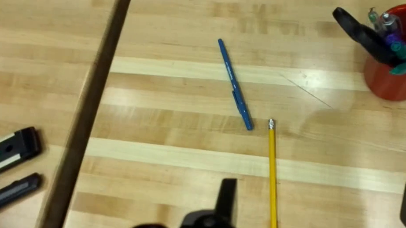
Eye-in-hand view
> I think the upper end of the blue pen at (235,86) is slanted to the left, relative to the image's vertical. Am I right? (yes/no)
Yes.
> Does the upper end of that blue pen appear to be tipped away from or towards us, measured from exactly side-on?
Away.
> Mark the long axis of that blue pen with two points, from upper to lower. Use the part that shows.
(219,38) and (249,130)
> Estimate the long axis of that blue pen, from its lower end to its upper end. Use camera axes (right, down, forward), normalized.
(-0.23, -0.86, 0.46)
